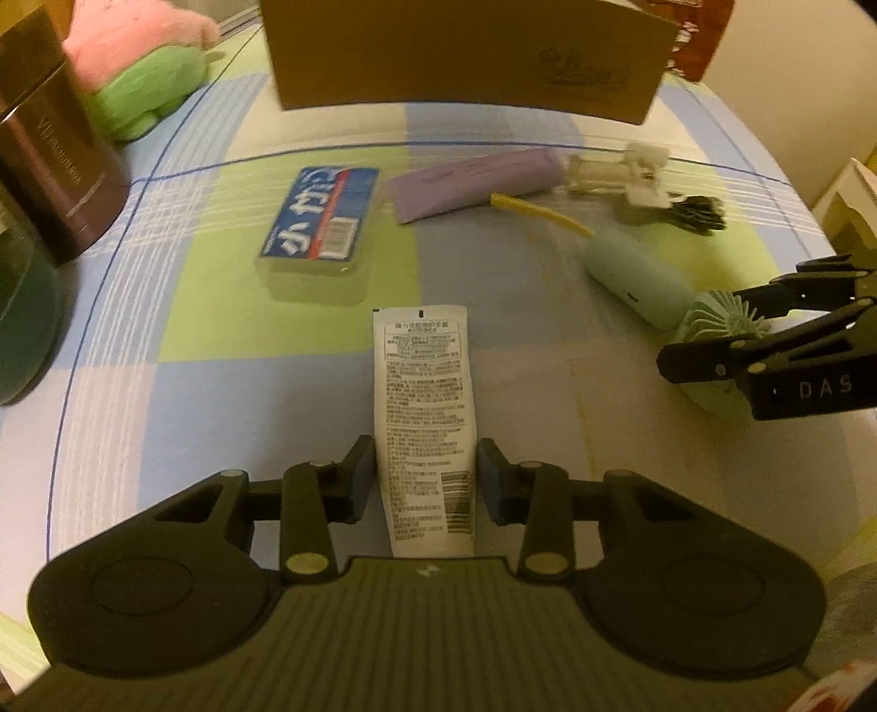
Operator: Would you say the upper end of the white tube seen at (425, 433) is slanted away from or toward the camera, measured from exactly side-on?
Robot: Away
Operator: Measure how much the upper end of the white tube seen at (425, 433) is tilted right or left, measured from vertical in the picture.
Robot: 3 deg left
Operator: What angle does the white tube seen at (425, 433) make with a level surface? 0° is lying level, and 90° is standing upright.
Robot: 1 deg
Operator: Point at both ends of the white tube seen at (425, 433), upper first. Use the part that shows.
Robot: (418, 305) and (432, 560)
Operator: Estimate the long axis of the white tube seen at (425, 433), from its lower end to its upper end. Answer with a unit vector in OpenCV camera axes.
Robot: x=-0.07, y=-0.90, z=0.43
